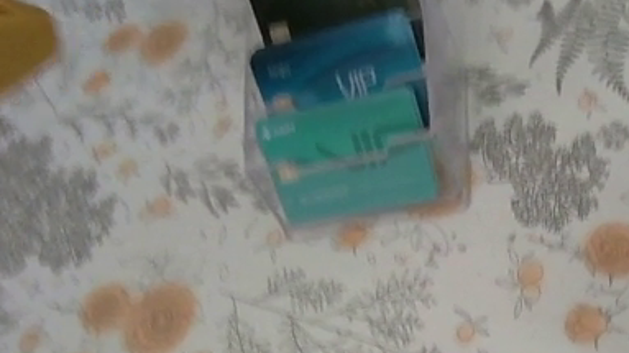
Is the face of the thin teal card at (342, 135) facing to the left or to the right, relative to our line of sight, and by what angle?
Left by 23 degrees.
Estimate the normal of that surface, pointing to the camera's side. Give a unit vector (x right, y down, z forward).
[-0.42, 0.18, -0.89]
